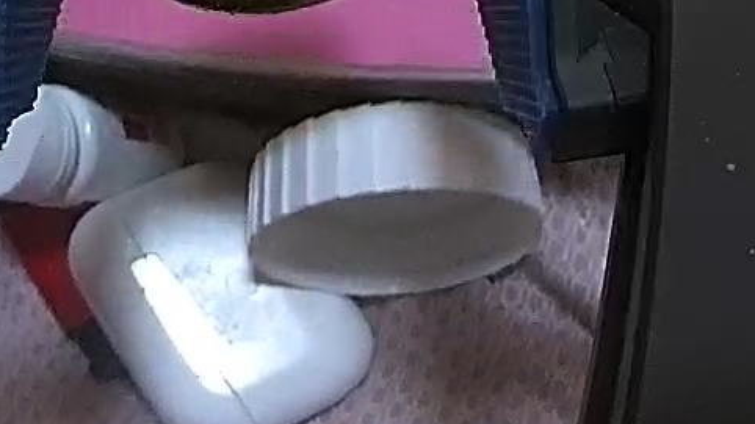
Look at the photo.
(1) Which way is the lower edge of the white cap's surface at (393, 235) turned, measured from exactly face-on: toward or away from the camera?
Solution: away
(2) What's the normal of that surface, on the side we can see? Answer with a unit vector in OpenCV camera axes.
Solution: x=0.05, y=0.90, z=-0.42
